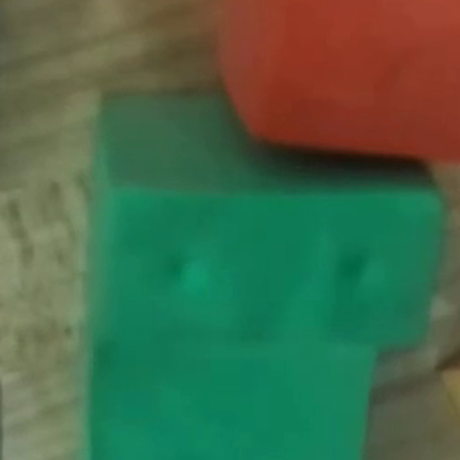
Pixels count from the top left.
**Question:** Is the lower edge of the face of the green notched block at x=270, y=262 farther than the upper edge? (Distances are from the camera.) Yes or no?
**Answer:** Yes.

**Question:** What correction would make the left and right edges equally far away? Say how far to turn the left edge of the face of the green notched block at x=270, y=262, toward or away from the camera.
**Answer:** Turn it away from the camera by 5°.

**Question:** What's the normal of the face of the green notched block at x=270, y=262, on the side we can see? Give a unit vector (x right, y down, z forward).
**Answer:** (0.06, 0.37, -0.93)

